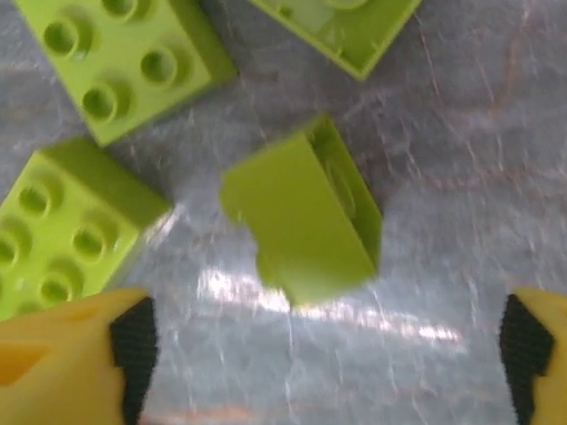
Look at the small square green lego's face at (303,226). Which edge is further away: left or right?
the left edge
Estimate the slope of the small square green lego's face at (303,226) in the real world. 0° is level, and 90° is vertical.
0 degrees
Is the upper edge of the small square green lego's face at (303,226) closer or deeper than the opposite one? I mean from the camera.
closer
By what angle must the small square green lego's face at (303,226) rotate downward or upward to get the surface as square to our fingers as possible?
turn it downward by 16 degrees
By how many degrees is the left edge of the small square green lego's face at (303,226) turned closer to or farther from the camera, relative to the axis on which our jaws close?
farther from the camera by 7 degrees
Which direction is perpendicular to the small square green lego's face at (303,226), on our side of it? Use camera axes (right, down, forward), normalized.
(-0.21, 0.34, -0.92)
